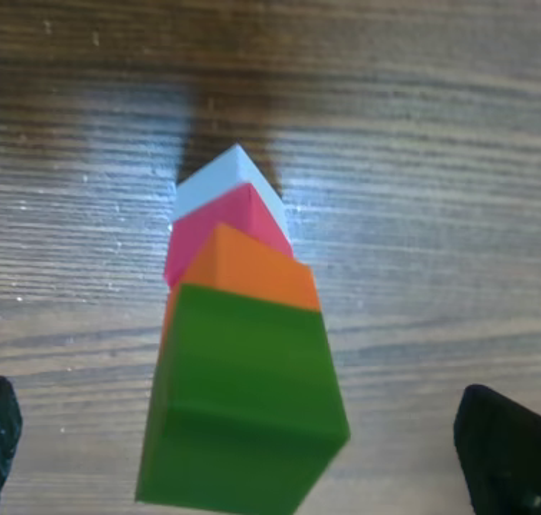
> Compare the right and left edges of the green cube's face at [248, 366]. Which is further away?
right
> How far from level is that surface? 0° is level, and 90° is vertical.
87°
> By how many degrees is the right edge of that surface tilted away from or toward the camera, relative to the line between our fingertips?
19° away
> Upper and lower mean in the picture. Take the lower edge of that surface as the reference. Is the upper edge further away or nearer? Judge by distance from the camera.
further away
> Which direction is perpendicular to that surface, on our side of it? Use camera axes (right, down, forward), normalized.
x=0.31, y=-0.77, z=-0.56
